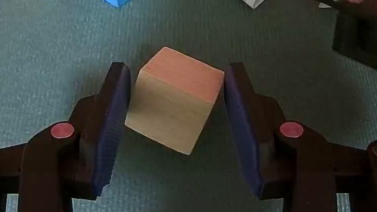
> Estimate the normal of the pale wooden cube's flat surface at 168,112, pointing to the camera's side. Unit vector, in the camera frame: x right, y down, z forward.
x=-0.32, y=0.57, z=-0.76
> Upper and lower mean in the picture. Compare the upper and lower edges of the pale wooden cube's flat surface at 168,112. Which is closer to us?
upper
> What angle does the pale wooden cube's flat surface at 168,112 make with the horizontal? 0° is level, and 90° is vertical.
59 degrees
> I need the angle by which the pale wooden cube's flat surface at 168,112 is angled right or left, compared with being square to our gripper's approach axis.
left by 21 degrees
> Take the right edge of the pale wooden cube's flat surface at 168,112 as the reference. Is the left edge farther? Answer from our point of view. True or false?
true
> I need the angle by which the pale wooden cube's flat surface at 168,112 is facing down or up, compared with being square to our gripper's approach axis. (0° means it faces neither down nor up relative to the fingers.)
down by 1 degree
